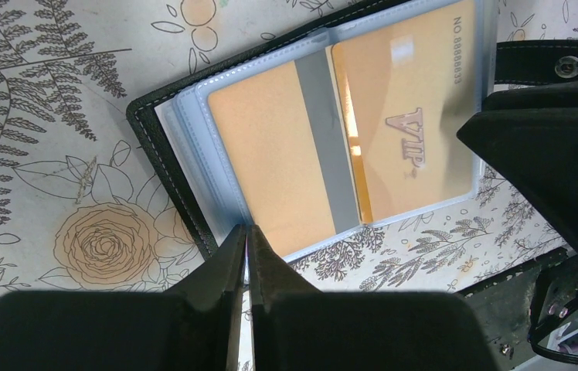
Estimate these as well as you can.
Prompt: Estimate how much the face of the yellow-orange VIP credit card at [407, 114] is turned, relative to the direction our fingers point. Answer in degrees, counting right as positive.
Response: 5

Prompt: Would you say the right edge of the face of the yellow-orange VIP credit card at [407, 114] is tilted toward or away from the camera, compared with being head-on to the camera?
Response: away from the camera

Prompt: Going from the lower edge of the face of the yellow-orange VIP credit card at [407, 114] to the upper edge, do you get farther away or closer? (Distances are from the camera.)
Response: closer

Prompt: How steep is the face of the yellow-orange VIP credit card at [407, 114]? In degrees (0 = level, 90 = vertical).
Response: 17°

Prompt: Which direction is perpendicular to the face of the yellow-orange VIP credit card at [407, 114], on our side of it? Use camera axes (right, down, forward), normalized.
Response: (0.18, 0.47, -0.87)

